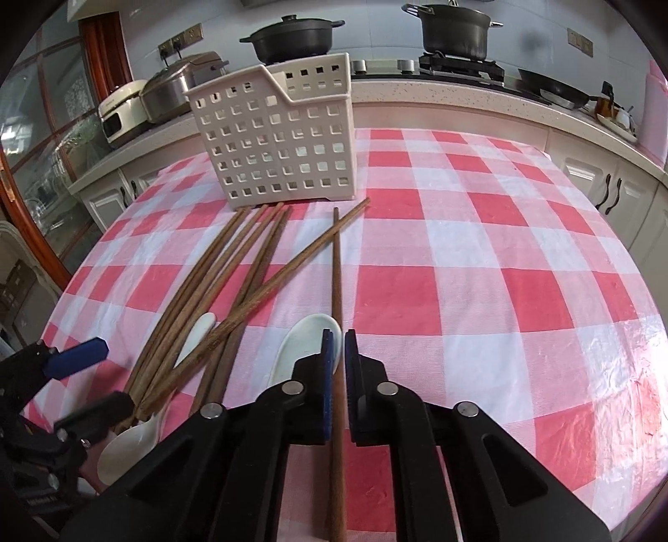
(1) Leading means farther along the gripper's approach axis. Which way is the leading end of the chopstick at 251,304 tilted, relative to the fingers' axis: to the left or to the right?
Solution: Right.
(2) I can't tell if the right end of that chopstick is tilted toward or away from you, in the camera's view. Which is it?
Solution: Away.
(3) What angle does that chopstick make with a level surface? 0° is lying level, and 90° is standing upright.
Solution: 1 degree.
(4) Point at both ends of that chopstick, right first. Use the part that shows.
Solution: 369,199 and 141,415
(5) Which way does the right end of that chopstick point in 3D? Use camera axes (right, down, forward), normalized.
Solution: [0.61, -0.62, 0.49]
